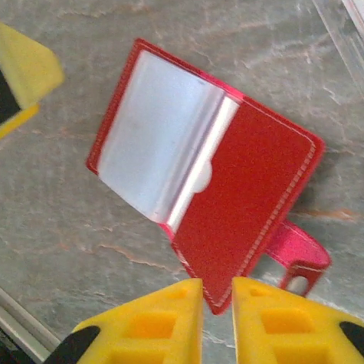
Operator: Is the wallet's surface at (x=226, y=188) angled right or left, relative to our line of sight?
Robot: left
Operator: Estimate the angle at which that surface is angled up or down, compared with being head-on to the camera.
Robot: 2° up
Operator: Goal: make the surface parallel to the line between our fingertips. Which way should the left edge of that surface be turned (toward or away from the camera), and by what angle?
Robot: turn it 39° toward the camera
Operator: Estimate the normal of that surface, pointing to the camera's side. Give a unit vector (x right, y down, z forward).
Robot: x=-0.71, y=-0.05, z=-0.71
